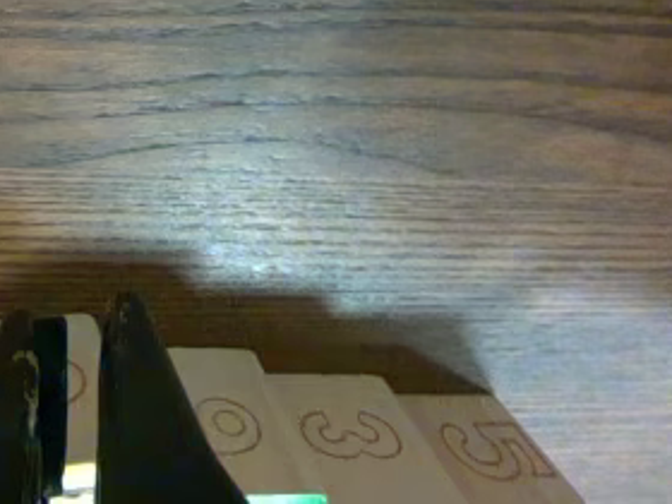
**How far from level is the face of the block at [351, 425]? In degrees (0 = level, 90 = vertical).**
83°

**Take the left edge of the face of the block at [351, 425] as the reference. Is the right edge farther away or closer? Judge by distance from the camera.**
farther away

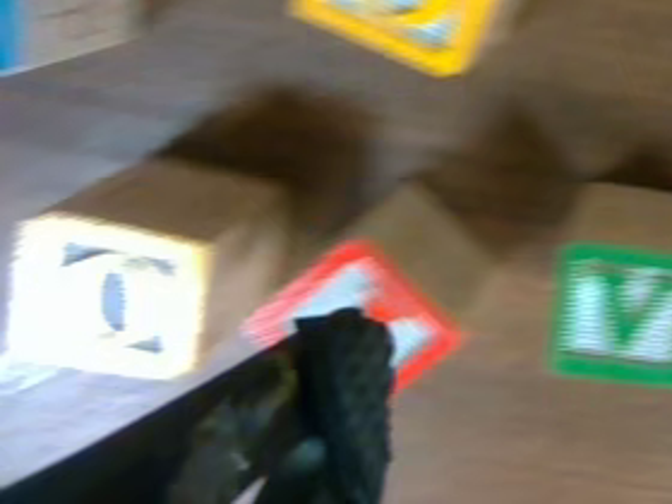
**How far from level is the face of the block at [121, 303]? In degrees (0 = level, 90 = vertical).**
1°

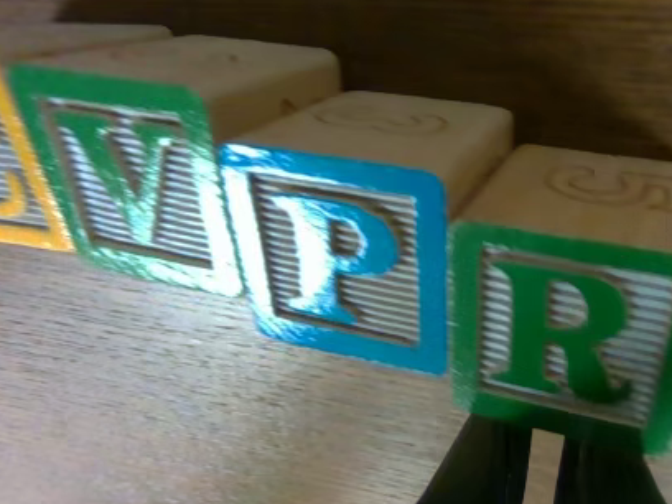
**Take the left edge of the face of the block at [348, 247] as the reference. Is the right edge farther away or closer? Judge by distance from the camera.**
closer

